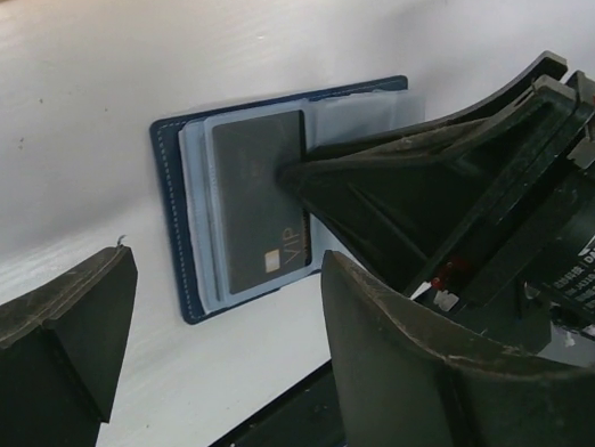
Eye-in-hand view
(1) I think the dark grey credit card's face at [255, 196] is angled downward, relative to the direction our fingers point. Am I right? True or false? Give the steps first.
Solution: Normal (right, down, forward): (0.54, 0.28, -0.79)
Fingers: (-0.06, -0.80, 0.60)
Result: false
